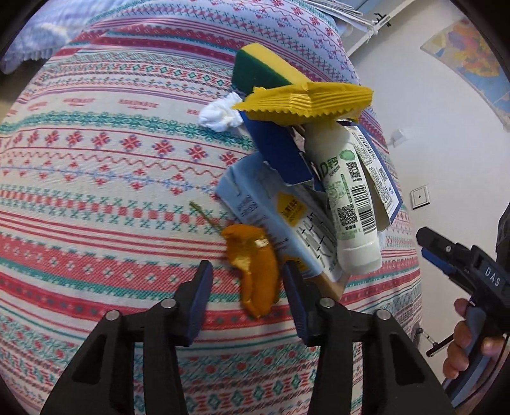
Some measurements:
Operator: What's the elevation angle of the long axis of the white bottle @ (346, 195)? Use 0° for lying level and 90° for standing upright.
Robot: 11 deg
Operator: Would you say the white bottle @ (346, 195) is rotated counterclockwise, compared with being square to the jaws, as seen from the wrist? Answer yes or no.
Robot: yes
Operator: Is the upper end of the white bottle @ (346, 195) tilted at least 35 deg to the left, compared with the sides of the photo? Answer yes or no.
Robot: no
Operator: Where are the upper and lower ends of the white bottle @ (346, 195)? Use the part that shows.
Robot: (320, 119) and (362, 274)
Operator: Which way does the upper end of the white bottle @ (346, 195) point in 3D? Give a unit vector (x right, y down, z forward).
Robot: [-0.29, -0.96, 0.00]
